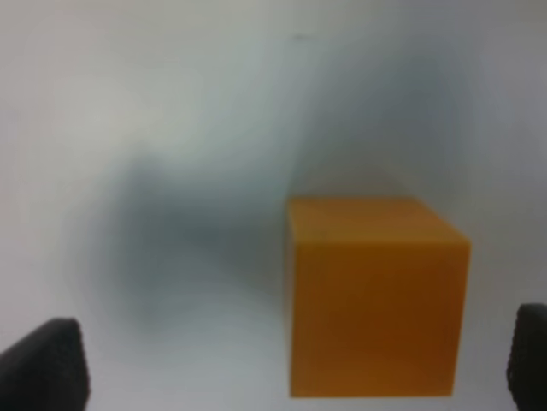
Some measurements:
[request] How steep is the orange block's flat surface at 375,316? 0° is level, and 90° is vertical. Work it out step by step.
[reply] Normal (right, down, forward): x=0.05, y=0.19, z=-0.98
Up: x=0.05, y=0.23, z=-0.97
Result: 3 degrees
